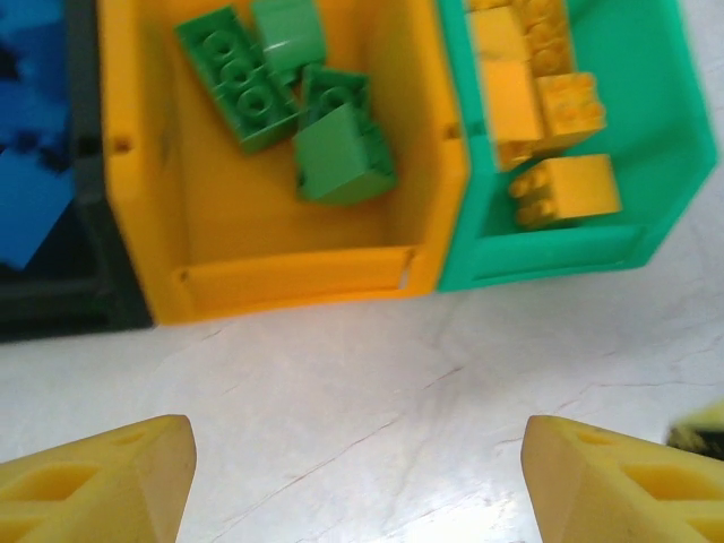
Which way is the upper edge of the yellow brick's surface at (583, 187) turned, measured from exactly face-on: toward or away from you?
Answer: away from me
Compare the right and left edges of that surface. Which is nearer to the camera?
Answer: the left edge
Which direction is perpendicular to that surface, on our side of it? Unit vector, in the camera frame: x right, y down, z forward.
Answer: [0.26, -0.11, -0.96]
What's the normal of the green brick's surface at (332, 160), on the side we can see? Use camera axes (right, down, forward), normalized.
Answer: [-0.54, 0.02, -0.84]
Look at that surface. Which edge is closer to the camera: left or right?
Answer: the right edge
